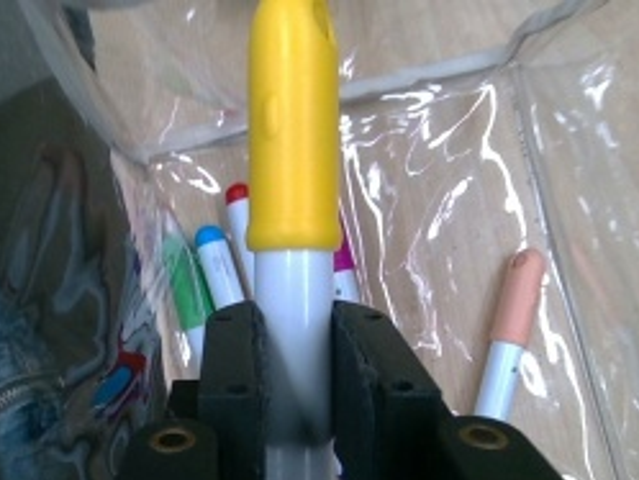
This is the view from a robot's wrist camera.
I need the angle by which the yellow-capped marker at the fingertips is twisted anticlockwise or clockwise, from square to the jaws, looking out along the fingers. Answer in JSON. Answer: {"direction": "none", "degrees": 0}
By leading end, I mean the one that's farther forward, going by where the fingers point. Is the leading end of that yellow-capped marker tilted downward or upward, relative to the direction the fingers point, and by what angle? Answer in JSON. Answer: {"direction": "up", "degrees": 71}
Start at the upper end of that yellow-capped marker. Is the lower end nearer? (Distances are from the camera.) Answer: Yes
